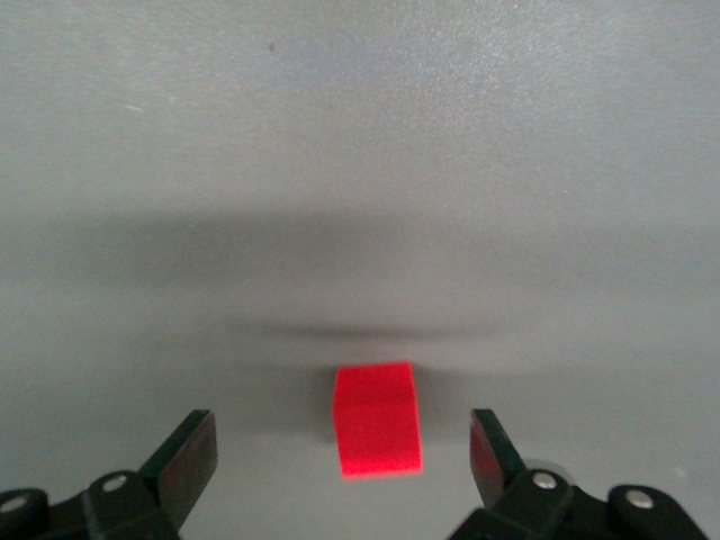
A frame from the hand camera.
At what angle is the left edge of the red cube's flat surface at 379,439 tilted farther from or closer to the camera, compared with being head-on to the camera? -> 3° closer
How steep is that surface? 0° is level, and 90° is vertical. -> 6°
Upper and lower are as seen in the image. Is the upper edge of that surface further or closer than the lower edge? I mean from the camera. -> closer
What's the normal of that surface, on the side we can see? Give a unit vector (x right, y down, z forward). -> [0.00, 0.15, -0.99]
